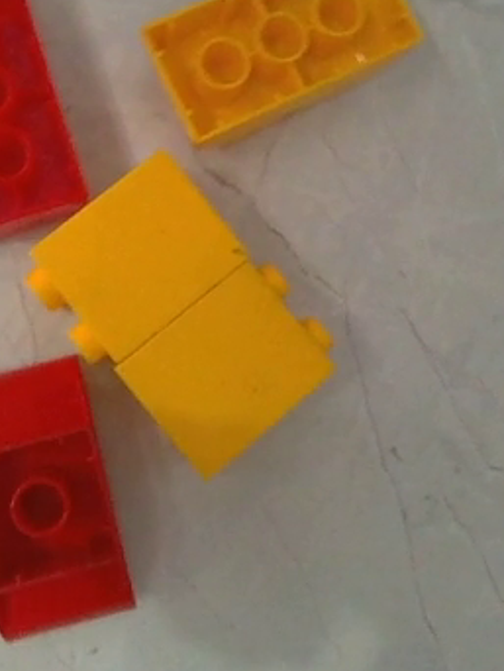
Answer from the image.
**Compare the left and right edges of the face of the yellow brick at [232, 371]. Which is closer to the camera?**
left

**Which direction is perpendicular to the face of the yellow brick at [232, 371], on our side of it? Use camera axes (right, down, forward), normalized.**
[0.19, -0.01, -0.98]

